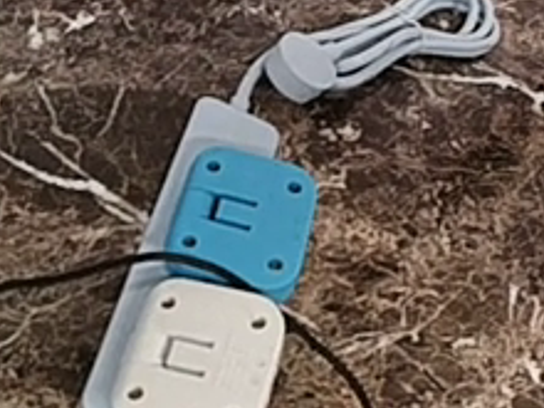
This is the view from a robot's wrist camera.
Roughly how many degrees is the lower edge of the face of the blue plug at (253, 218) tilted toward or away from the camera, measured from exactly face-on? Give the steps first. Normal (right, down, forward): (0.13, -0.57, -0.81)
Result: 34 deg toward the camera
